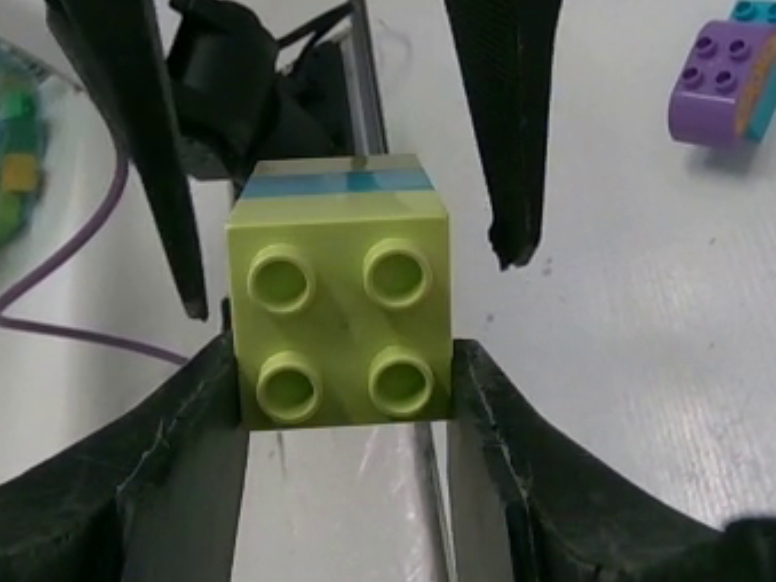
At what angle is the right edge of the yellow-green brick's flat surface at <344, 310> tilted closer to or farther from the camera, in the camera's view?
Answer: farther by 3°
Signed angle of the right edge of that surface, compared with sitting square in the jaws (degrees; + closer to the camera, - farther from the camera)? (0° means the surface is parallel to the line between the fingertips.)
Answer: -5
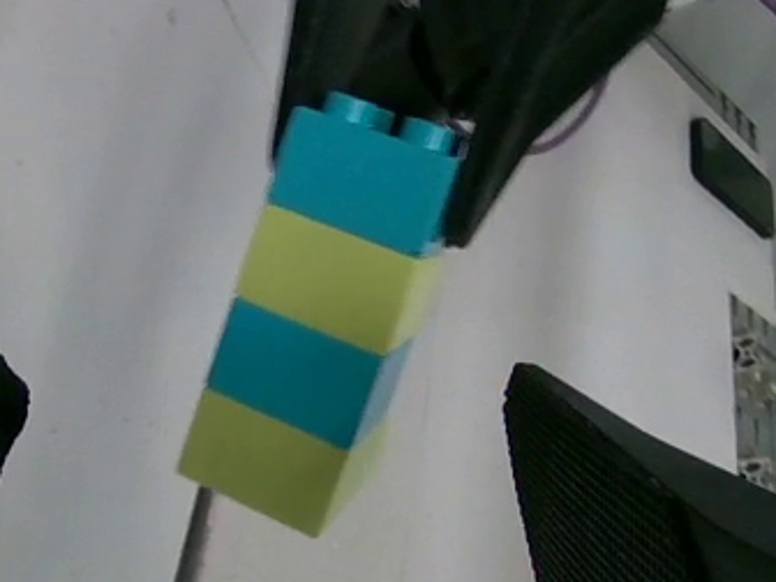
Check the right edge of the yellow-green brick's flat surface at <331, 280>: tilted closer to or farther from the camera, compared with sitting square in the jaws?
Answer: closer
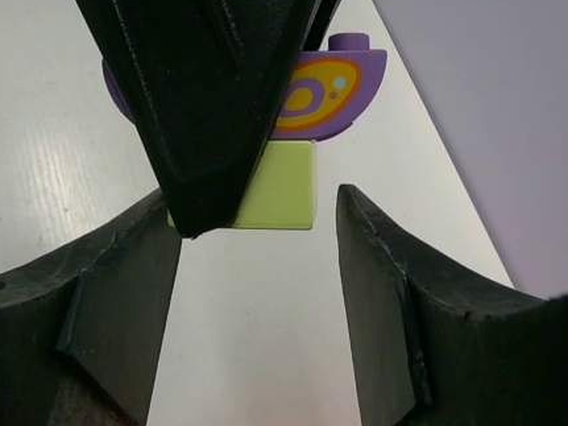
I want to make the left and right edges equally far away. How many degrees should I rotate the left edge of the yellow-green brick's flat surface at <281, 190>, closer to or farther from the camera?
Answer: turn it closer to the camera by 3°
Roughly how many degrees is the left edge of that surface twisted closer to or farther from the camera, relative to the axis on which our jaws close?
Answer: farther by 2°
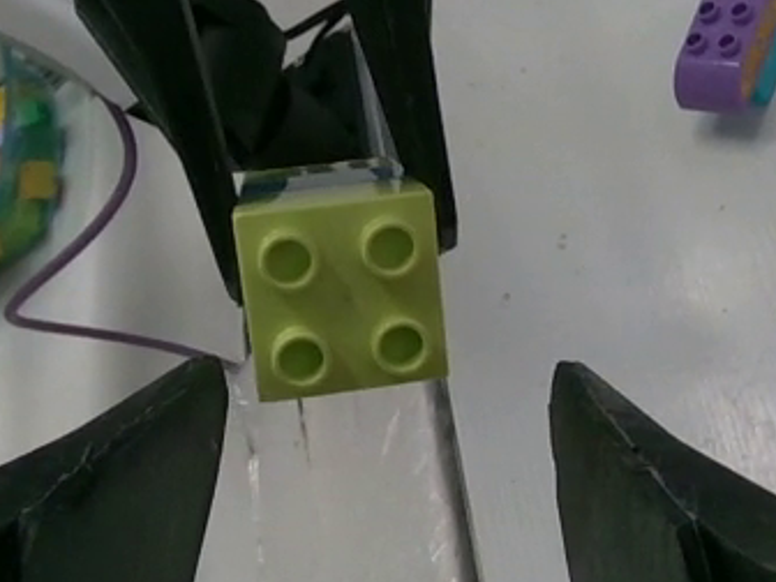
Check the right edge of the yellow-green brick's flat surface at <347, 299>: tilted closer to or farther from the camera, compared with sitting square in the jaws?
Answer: farther
